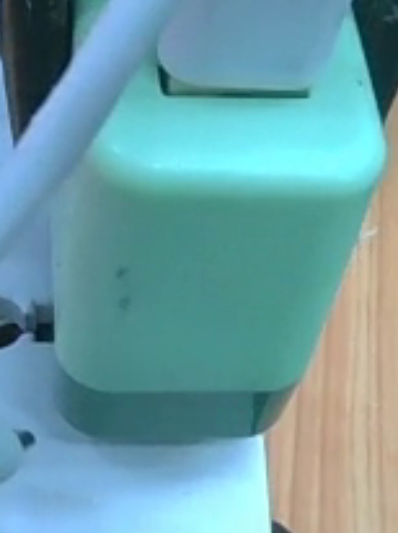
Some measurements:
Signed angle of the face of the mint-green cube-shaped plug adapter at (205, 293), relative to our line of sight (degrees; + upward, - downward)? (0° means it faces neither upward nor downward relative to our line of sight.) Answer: -52
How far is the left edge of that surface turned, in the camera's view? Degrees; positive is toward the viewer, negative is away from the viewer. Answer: 5
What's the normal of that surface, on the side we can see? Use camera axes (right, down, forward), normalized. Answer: (0.05, 0.77, -0.63)
